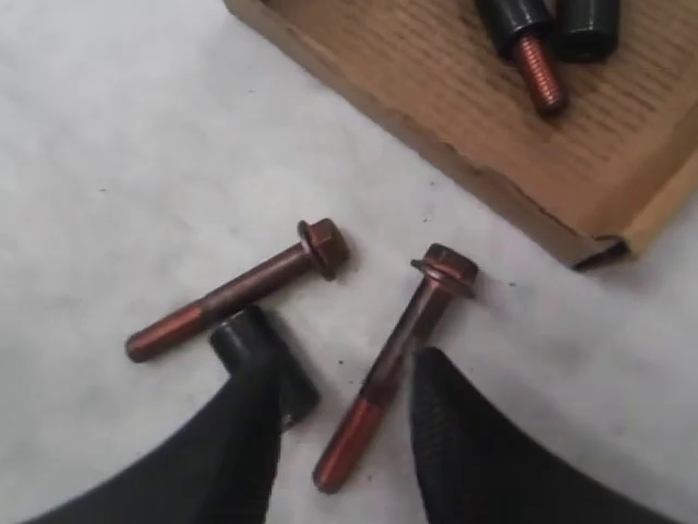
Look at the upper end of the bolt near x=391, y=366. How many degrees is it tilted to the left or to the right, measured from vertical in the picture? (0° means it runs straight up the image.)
To the right by 29°.
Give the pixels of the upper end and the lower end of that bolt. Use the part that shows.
x=455, y=252 and x=321, y=491
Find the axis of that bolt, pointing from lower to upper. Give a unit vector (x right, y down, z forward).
x=0.50, y=-0.87, z=0.00
